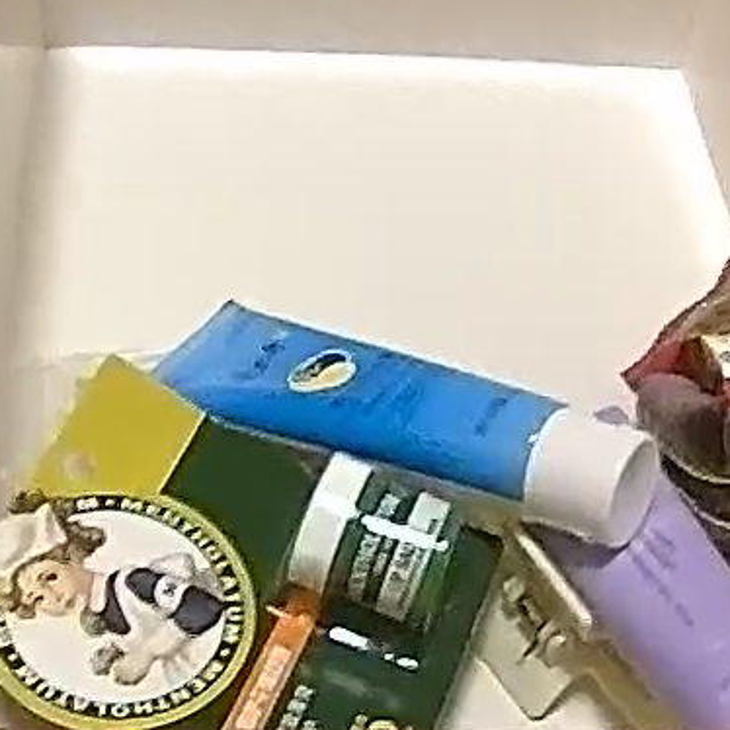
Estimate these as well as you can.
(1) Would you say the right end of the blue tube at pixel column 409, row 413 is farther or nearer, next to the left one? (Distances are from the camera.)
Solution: nearer
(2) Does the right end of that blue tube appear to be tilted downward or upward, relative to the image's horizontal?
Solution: down
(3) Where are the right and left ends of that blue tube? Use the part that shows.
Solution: column 649, row 496 and column 168, row 332
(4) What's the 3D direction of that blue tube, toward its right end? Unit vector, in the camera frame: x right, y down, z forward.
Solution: [0.76, 0.24, -0.60]
